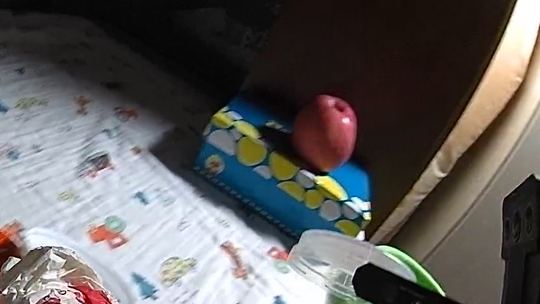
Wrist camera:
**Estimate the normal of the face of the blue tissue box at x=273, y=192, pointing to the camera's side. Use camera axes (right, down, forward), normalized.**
[-0.26, 0.39, -0.88]

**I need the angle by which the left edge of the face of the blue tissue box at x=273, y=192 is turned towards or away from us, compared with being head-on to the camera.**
Away from us by 17°.

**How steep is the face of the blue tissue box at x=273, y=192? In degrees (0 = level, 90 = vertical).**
83°.

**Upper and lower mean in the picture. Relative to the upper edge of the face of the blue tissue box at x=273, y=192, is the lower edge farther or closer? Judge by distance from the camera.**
Farther.

